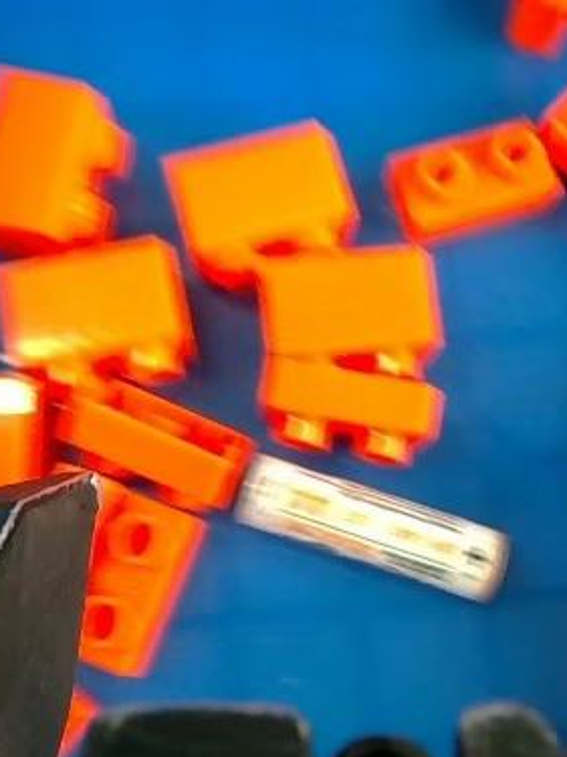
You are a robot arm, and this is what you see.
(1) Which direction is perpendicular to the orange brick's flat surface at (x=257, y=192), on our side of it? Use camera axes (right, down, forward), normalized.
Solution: x=0.04, y=-0.28, z=-0.96
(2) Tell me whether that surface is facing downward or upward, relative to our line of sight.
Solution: Up
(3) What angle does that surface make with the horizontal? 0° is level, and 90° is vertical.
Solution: 1°
